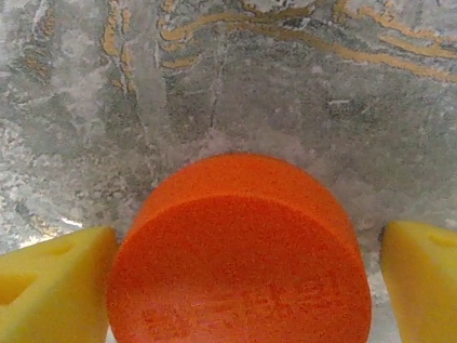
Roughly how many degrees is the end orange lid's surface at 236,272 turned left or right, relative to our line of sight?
5° left.
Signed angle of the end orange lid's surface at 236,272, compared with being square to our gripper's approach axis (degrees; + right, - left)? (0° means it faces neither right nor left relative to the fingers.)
-3
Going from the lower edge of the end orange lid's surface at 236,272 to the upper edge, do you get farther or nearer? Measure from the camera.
Nearer.
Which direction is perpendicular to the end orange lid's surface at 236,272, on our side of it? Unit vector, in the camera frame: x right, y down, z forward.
[-0.09, 0.41, -0.91]
